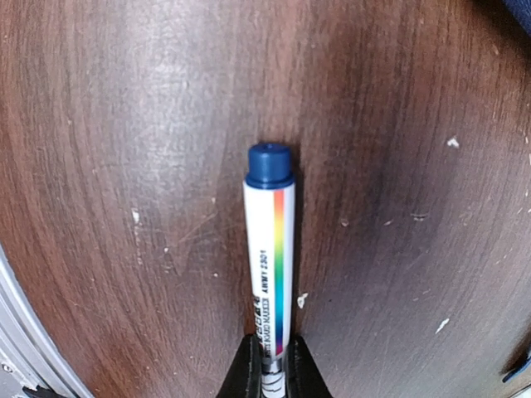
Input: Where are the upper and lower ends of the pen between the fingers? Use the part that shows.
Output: x=270, y=143 and x=273, y=397
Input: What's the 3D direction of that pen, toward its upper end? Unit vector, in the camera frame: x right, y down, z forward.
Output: x=-0.02, y=-0.91, z=-0.42
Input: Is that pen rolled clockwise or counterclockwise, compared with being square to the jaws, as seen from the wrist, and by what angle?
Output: 0 deg.
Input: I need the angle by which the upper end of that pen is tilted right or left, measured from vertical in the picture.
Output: Left by 1 deg.
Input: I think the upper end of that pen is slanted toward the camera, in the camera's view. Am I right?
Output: Yes.
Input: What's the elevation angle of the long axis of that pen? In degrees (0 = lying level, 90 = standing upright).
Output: 0 deg.
